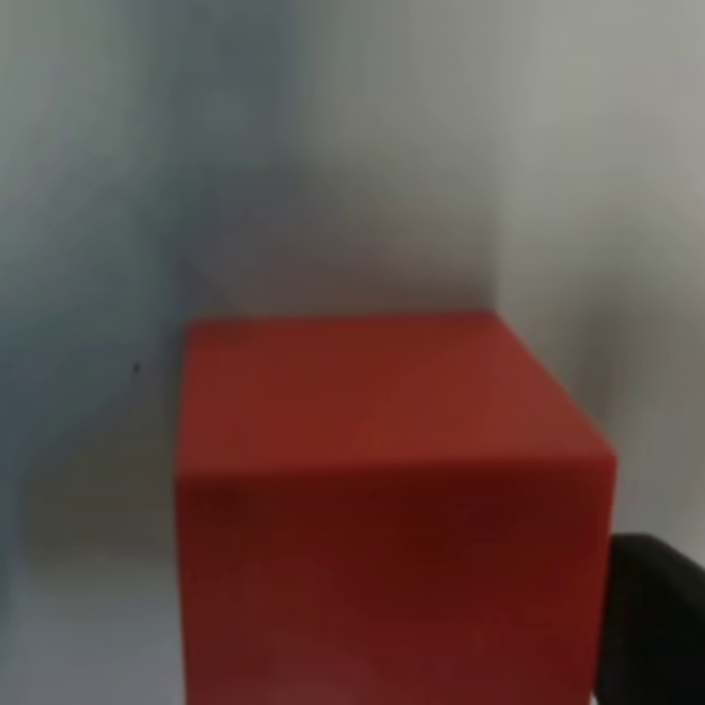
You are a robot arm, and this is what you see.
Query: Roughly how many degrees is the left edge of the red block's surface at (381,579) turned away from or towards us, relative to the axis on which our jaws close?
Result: 3 deg towards us
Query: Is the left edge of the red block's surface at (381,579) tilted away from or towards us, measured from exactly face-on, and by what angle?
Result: 10 deg towards us
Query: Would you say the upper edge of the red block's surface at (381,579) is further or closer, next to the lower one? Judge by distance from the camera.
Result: closer
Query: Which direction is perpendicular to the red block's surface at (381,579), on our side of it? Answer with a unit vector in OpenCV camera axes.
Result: (0.12, 0.33, -0.94)
